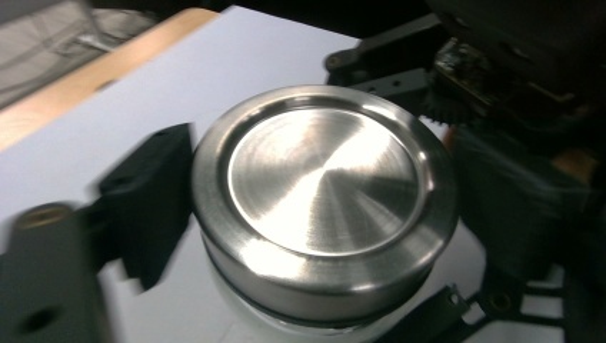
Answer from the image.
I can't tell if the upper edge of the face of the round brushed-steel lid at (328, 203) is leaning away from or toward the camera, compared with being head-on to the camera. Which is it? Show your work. Normal (right, down, forward): (-0.01, -0.54, -0.84)
Result: Away from the camera.
